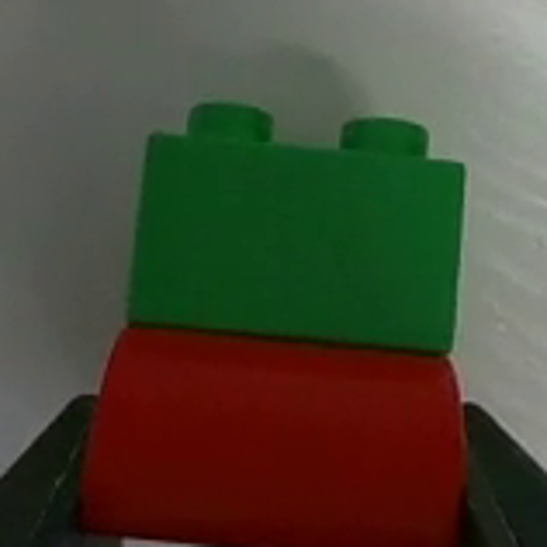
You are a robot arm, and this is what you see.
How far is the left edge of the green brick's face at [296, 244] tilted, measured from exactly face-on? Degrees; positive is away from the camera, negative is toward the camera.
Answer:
0
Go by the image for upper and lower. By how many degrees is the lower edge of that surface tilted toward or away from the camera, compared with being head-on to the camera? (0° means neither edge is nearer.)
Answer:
Toward by 7°.
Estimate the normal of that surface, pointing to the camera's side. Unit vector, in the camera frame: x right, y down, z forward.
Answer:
(-0.01, -0.10, -0.99)
